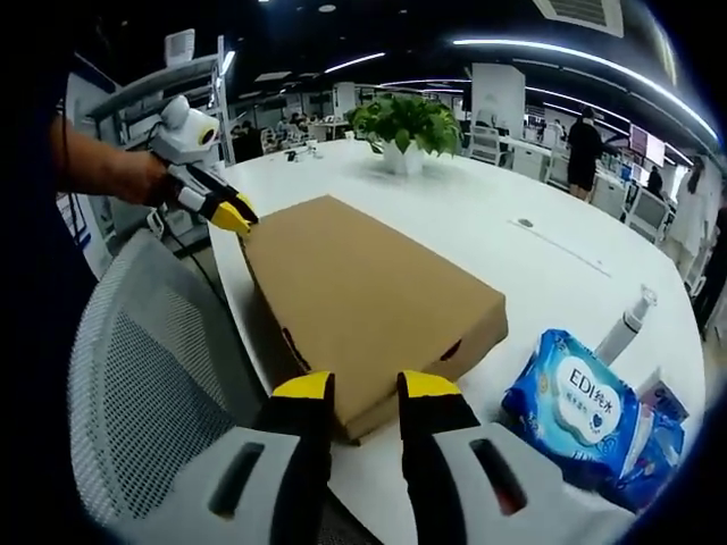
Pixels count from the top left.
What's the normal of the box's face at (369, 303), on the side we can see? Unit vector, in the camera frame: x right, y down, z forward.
[-0.06, -0.77, -0.63]
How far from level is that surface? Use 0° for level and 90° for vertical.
1 degree
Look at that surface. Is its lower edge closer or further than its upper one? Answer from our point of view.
Closer
